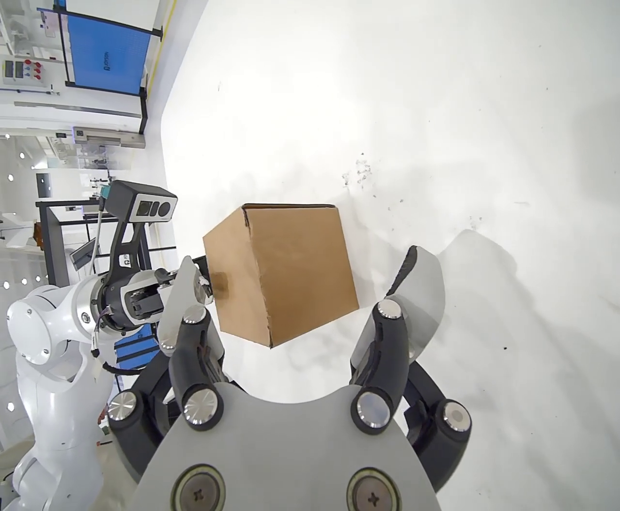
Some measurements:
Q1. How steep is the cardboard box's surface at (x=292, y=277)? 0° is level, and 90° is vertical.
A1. 88 deg

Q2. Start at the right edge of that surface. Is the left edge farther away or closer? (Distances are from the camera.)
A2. Closer

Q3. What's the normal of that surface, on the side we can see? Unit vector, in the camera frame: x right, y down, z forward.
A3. (0.60, -0.13, -0.79)

